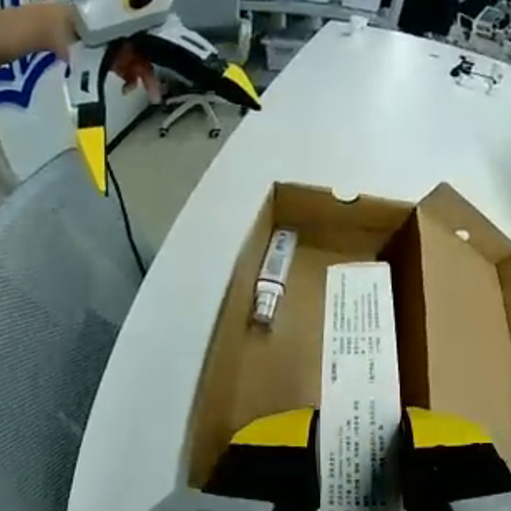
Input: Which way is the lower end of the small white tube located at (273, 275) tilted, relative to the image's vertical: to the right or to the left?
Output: left
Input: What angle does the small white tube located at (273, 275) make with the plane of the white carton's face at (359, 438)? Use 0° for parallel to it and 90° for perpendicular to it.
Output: 7 degrees
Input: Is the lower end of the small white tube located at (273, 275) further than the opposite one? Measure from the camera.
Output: no
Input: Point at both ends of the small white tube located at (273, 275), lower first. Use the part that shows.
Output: (259, 323) and (288, 228)
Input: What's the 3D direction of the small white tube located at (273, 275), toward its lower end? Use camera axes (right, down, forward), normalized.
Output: [-0.29, 0.79, -0.55]
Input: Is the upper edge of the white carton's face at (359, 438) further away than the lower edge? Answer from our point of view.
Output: yes
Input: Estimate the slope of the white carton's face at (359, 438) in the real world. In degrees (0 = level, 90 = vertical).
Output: 12 degrees
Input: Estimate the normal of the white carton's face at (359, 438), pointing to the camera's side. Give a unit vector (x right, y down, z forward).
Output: [-0.22, -0.70, -0.68]
